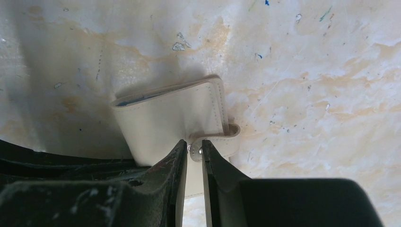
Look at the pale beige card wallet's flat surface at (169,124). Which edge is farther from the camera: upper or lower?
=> lower
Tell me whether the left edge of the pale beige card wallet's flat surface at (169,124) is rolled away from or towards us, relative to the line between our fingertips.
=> towards
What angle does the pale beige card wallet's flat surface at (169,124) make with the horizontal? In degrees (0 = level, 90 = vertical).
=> 2 degrees
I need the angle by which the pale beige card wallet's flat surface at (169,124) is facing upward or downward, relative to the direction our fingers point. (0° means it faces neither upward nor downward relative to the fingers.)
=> up by 21 degrees
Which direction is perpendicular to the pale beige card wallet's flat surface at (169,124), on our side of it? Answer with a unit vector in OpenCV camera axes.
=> [0.17, 0.48, -0.86]
